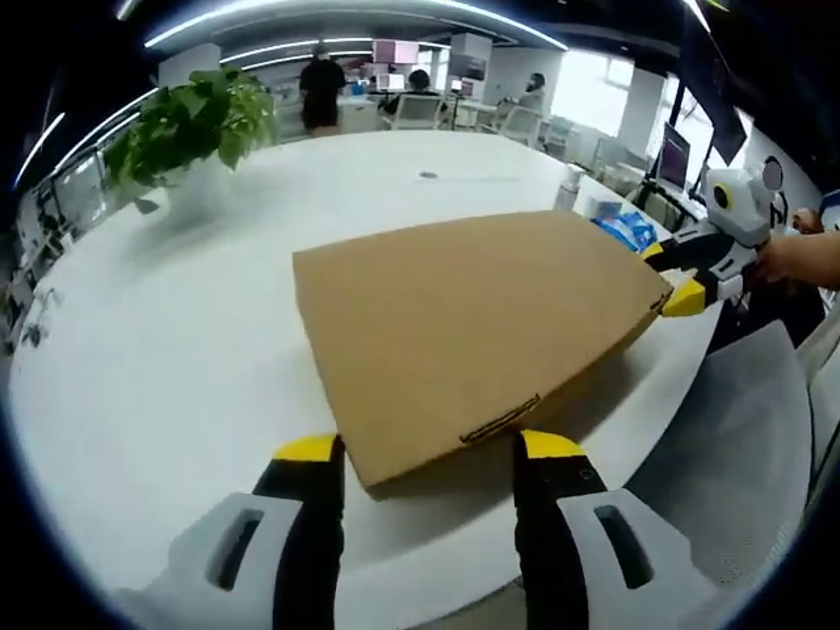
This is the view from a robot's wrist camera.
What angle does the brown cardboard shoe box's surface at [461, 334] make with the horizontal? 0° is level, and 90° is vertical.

2°

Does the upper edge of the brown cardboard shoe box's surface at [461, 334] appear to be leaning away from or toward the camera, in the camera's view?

Away

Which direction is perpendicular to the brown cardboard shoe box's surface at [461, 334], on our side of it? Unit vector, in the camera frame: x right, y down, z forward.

x=0.05, y=-0.69, z=-0.72

